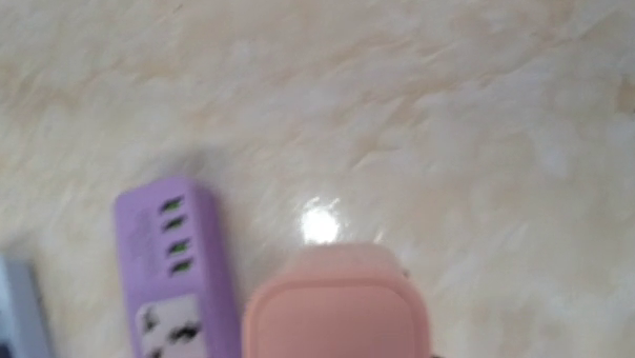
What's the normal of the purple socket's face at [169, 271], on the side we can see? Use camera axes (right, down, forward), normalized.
(-0.24, -0.19, -0.95)
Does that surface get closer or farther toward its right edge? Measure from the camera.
closer
